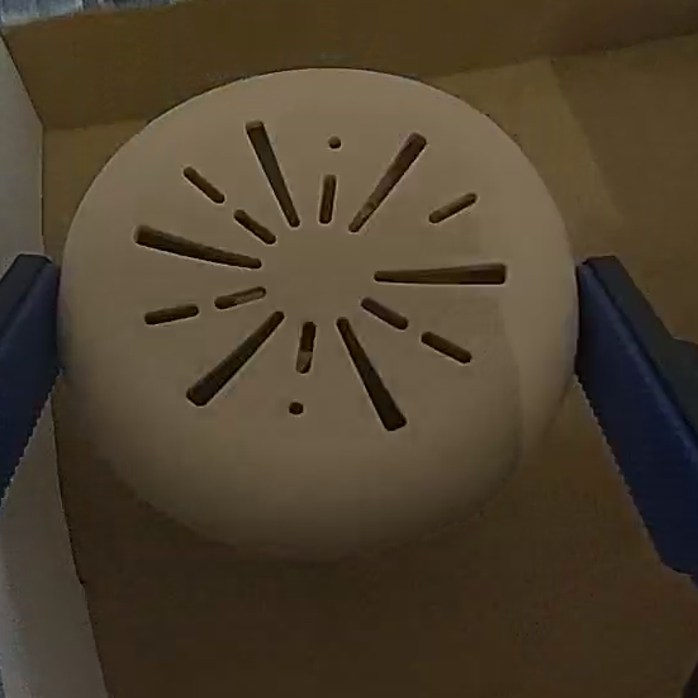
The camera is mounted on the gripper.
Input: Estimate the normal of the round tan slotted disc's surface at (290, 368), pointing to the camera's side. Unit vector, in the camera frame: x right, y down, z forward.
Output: [0.03, -0.33, -0.94]
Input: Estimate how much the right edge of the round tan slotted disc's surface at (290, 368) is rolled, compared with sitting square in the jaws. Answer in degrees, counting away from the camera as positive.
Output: -1
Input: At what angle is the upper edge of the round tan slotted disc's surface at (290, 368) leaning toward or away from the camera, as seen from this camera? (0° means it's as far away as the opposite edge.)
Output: 18° away
